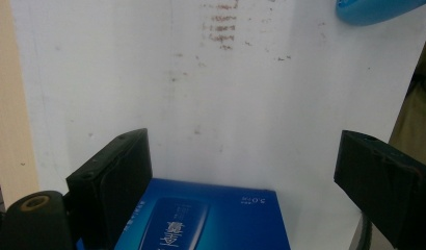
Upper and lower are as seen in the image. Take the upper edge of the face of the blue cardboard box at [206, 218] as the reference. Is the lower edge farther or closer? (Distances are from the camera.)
Closer

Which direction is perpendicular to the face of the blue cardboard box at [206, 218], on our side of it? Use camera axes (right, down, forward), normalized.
[0.08, -0.95, -0.31]

